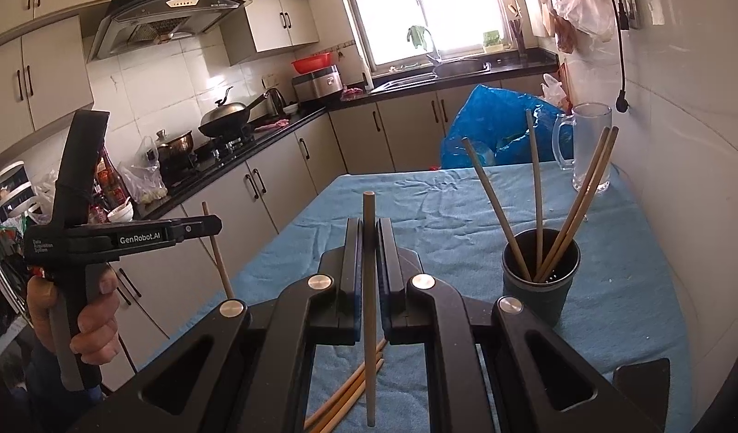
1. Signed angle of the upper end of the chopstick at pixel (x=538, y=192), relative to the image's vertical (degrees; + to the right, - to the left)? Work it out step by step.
Ends: upper (x=528, y=109); lower (x=538, y=275)
Result: -4
